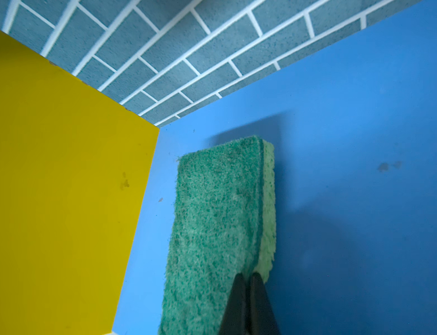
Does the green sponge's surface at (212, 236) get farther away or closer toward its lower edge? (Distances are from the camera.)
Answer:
Closer.
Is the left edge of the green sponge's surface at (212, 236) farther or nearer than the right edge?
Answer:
Farther.
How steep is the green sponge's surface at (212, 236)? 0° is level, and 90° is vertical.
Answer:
0 degrees.
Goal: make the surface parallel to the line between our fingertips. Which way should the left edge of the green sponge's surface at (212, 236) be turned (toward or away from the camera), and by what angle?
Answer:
Turn it toward the camera by 33 degrees.
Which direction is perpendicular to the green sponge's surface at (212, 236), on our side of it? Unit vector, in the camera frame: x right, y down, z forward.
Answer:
x=-0.64, y=-0.37, z=-0.68
